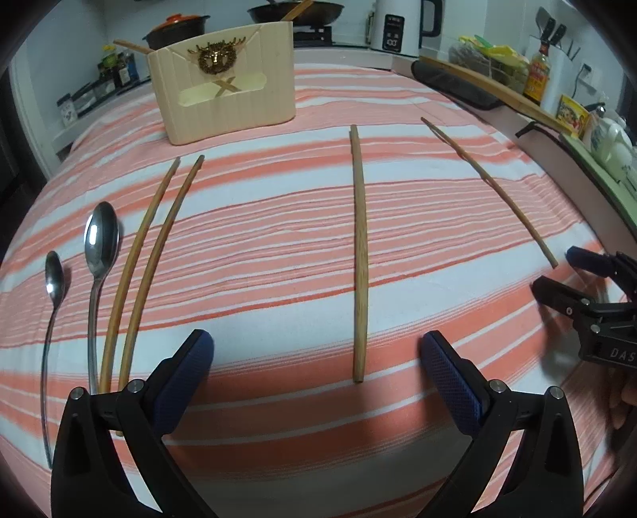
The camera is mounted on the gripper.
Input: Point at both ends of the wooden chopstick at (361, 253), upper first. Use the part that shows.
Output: (354, 124) and (358, 382)
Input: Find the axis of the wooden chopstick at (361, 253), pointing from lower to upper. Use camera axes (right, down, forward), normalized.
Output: x=0.09, y=-0.81, z=0.59
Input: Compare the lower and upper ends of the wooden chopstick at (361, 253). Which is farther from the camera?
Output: the upper end
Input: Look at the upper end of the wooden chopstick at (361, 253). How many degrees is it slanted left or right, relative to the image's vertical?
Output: left by 1 deg
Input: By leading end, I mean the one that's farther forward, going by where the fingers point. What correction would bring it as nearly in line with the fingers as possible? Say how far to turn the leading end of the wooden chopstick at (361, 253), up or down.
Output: turn it down by 40 deg
